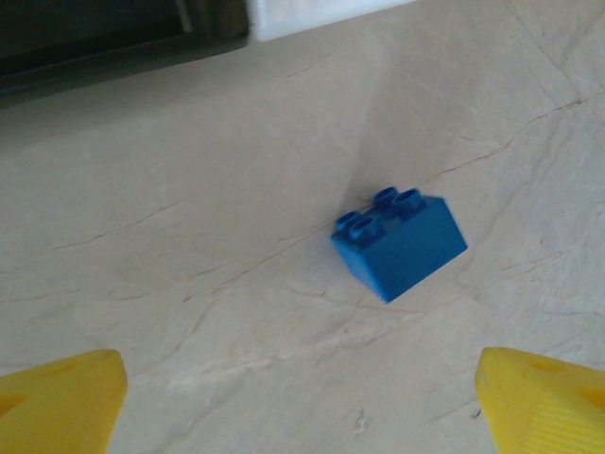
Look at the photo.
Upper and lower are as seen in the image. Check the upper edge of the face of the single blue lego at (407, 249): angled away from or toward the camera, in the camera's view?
toward

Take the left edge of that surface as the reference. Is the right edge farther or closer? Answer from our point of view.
farther

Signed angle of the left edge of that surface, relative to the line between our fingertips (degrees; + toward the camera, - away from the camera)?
10

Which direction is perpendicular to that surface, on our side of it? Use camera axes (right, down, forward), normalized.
(0.19, 0.12, -0.98)

